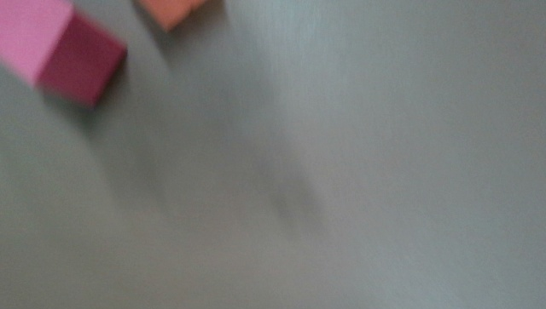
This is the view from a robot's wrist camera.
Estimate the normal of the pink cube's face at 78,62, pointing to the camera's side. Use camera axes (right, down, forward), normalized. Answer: (0.79, 0.57, -0.24)
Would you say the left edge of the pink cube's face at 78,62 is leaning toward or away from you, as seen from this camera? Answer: toward me
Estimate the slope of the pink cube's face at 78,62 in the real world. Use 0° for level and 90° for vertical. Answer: 86 degrees
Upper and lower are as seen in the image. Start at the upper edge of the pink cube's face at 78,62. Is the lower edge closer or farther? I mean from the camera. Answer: farther
